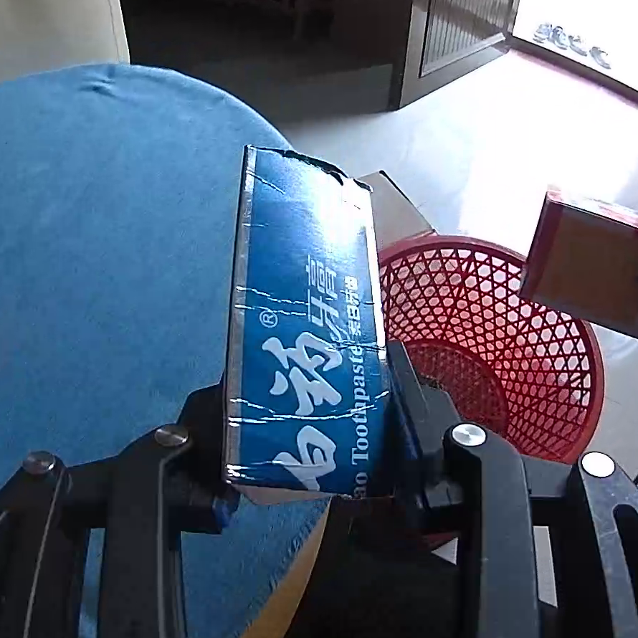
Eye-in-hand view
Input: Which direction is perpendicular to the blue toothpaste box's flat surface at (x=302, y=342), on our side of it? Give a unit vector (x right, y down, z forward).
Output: [0.40, -0.40, -0.83]
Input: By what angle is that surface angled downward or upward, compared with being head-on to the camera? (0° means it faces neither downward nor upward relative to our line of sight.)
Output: 22° up.
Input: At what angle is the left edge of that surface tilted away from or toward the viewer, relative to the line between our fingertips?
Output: 22° toward.
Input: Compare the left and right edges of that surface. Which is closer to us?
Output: Left.
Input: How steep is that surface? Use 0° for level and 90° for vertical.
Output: 23°.
